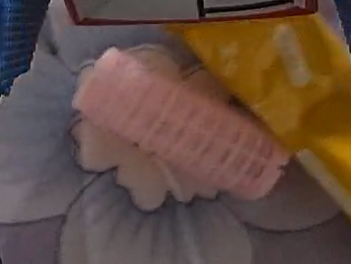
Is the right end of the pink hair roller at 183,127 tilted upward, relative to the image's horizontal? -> no
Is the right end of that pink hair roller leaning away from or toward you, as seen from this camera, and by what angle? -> away by 6 degrees
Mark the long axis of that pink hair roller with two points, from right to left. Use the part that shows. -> 279,177 and 90,69
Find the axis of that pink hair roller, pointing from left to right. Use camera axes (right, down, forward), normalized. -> x=0.84, y=0.54, z=0.09
